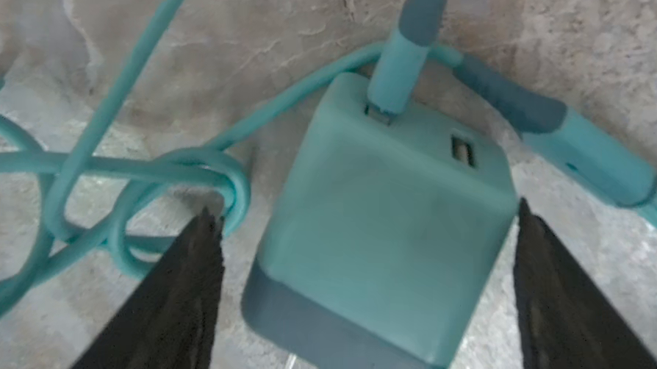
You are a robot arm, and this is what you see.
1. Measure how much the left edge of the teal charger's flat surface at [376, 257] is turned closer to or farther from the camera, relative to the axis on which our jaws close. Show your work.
Normal (right, down, forward): (-0.12, 0.41, -0.91)
Line between the fingertips: (1.00, 0.01, -0.06)
Result: 4 deg farther from the camera
